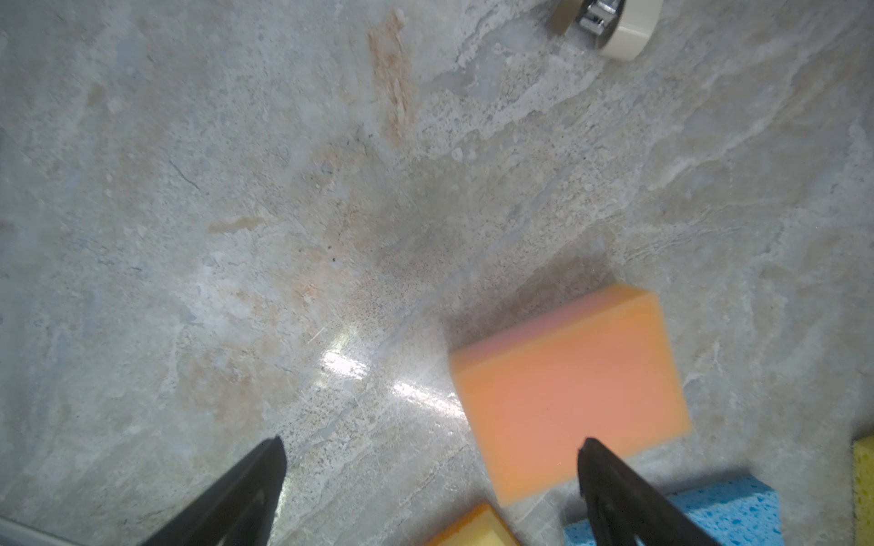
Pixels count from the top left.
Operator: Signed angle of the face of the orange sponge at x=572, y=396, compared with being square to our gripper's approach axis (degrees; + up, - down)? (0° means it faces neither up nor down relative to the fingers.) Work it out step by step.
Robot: Normal (right, down, forward): (0.03, 0.12, -0.99)
Fingers: (-0.03, -0.43, 0.90)
Result: 19
